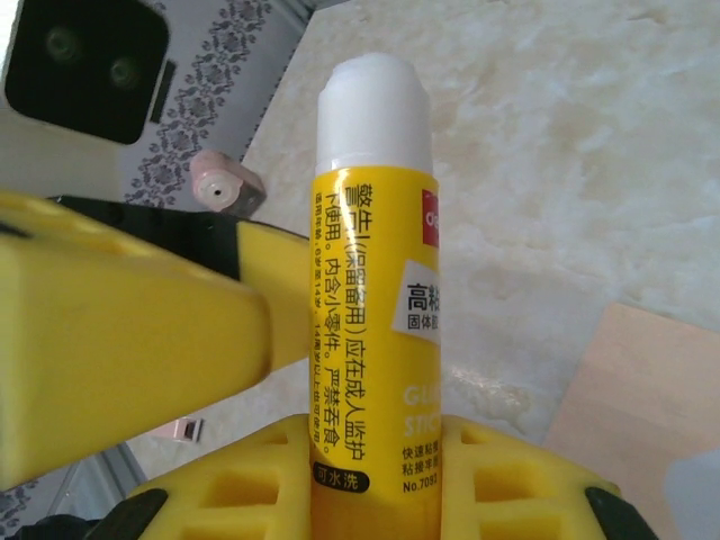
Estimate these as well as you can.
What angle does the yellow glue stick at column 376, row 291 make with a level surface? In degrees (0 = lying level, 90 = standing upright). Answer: 17 deg
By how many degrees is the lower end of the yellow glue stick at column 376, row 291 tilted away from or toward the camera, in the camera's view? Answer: Toward the camera by 5 deg
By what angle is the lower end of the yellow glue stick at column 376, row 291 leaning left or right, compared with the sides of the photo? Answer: Right by 1 deg
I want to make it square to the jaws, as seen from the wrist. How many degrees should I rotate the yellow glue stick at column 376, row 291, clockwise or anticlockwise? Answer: Turn it clockwise by 1 deg
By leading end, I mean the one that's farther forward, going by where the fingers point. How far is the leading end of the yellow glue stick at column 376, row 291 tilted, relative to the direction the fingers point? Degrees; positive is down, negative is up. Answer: -58
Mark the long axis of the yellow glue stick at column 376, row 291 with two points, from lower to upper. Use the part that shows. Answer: column 382, row 539 and column 369, row 53
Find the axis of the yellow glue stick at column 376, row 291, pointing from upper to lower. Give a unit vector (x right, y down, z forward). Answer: [0.02, 0.99, -0.11]
